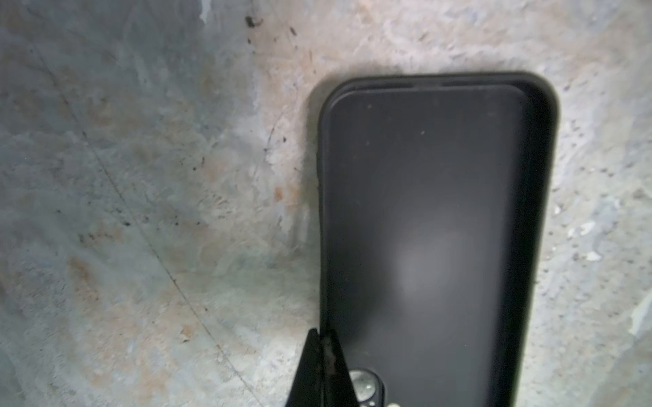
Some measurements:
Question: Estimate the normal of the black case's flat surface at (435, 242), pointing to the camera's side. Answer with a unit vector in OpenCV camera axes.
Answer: [-0.05, 0.27, -0.96]

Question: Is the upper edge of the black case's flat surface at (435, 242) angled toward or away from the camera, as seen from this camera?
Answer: Toward.

